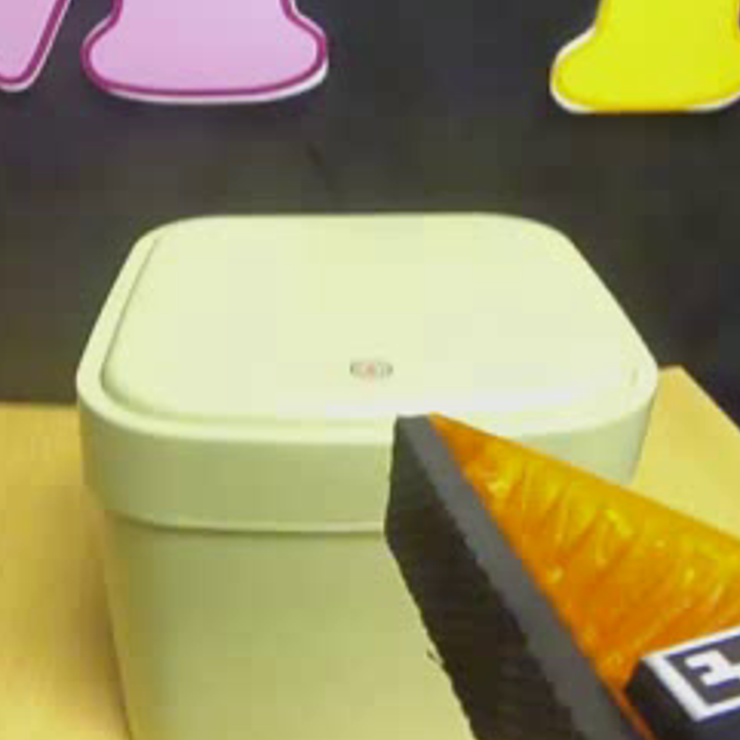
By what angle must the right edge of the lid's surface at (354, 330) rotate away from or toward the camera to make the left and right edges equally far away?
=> Turn it toward the camera by 4 degrees
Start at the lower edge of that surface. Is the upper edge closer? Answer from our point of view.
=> No
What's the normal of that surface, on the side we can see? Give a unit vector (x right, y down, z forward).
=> (0.04, -0.86, -0.50)
